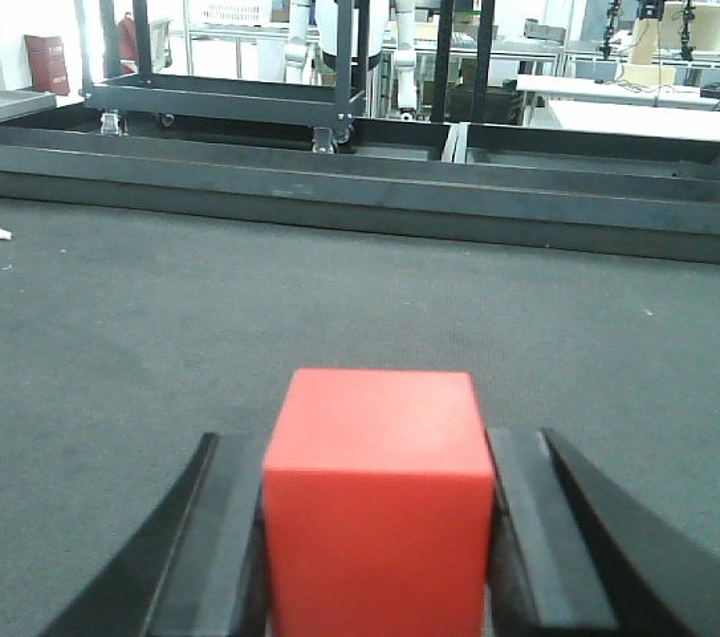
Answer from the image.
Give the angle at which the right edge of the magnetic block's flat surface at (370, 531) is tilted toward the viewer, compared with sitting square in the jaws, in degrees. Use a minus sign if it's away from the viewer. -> 1
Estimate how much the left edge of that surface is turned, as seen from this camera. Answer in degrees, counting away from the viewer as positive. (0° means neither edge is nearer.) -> 1
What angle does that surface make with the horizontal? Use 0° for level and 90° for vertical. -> 85°.
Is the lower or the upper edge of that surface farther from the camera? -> The lower edge.
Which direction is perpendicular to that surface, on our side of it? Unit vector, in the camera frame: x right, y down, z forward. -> [-0.03, 0.37, -0.93]
